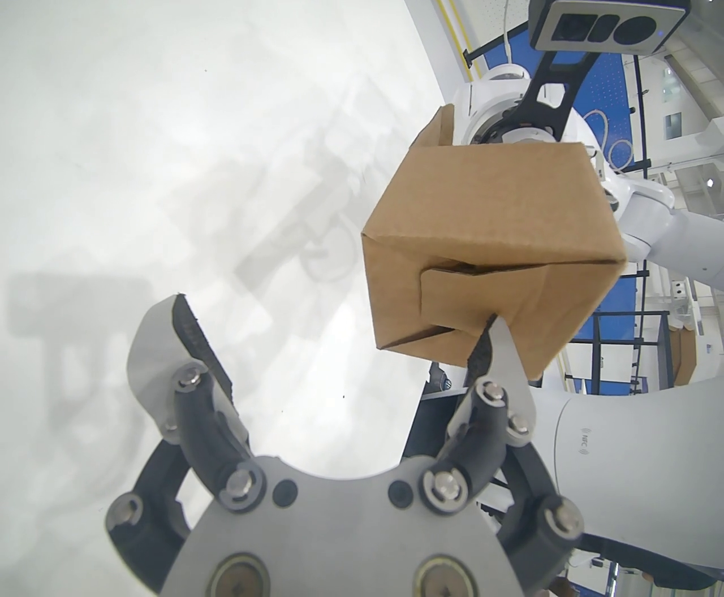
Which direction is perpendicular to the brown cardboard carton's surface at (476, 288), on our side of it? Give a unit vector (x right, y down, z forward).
x=-0.30, y=0.75, z=-0.58
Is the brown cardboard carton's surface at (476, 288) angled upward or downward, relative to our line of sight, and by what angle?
Down by 47°
